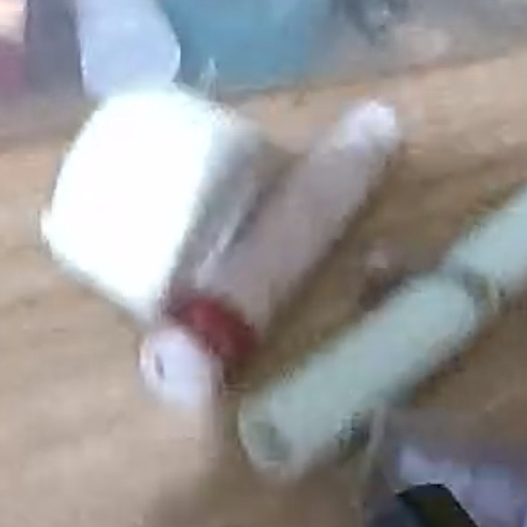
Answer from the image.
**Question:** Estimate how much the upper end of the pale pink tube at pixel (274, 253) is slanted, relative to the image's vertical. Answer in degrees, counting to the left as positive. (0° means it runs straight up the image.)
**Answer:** -39

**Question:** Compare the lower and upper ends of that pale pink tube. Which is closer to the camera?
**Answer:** The lower end

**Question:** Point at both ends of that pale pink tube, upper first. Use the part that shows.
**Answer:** (390, 108) and (154, 395)

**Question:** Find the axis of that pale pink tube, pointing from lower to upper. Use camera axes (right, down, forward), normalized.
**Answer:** x=0.48, y=-0.57, z=0.67

